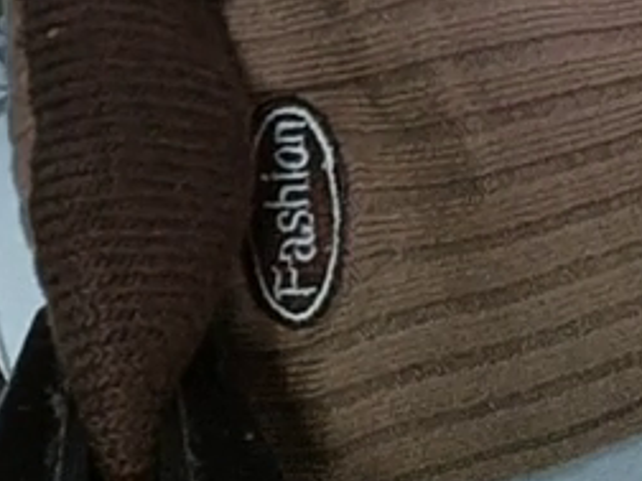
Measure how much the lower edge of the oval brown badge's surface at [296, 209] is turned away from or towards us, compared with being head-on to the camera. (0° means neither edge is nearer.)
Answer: 7 degrees towards
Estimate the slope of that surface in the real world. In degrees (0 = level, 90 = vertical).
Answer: 4 degrees
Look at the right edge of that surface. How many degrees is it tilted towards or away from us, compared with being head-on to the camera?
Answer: 1 degree away
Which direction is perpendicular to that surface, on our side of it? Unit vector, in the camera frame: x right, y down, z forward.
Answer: (0.04, -0.08, -1.00)
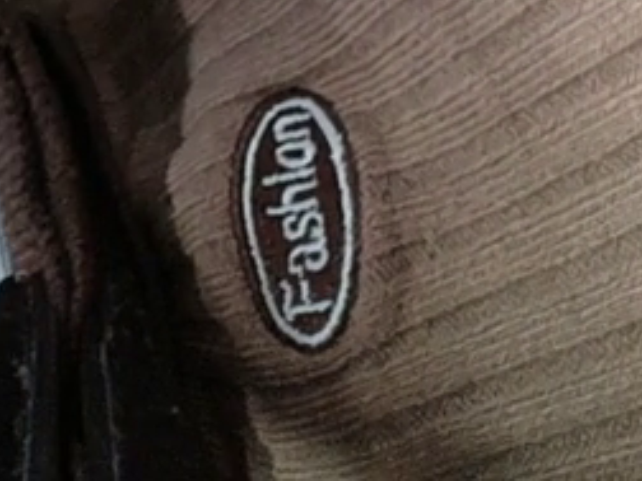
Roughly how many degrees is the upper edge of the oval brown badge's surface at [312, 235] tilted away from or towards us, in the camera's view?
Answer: 0 degrees
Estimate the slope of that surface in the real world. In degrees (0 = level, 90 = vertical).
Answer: 13 degrees
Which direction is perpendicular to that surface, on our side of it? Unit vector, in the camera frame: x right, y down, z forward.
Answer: (-0.50, 0.01, -0.87)
